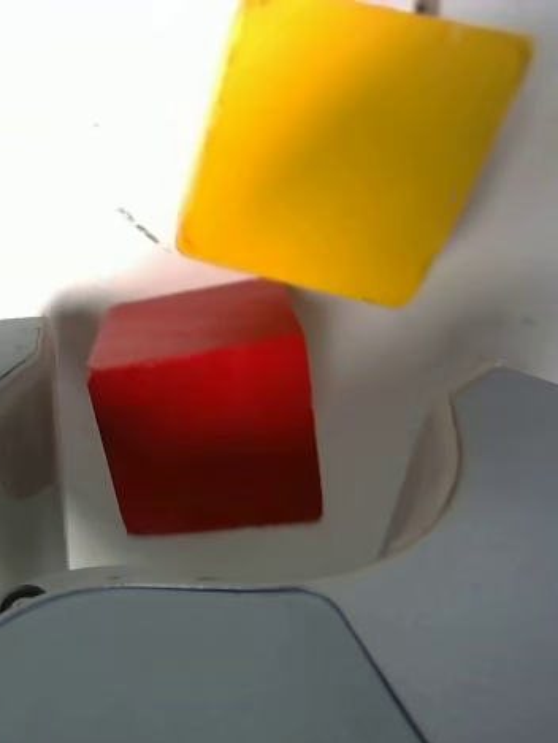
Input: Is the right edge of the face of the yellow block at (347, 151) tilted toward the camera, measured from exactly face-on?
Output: No.
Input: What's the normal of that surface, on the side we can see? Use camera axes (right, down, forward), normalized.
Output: x=0.17, y=0.39, z=-0.90
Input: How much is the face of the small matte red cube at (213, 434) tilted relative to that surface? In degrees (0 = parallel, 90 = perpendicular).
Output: 1°.
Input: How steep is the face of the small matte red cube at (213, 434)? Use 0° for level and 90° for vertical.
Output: 2°.
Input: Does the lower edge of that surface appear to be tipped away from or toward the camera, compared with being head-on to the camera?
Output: Away.
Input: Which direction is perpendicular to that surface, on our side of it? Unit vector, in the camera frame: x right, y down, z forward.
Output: x=0.15, y=0.39, z=-0.91
